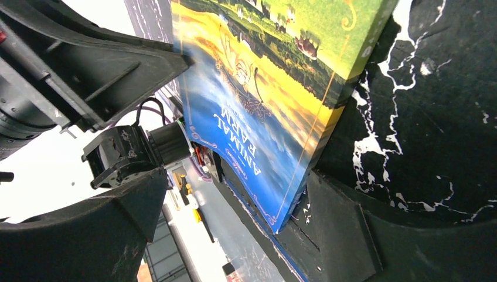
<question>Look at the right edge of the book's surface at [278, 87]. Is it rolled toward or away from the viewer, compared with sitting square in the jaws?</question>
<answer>Toward.</answer>
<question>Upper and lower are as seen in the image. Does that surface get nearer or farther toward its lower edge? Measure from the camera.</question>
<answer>Farther.</answer>
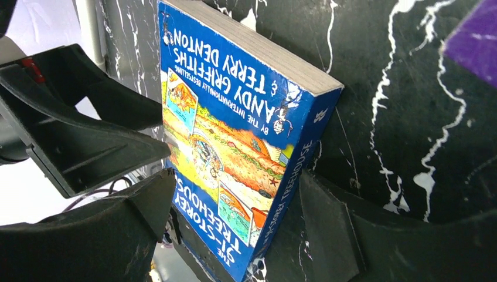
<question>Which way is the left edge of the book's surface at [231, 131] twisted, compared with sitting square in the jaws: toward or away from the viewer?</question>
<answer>Away.</answer>
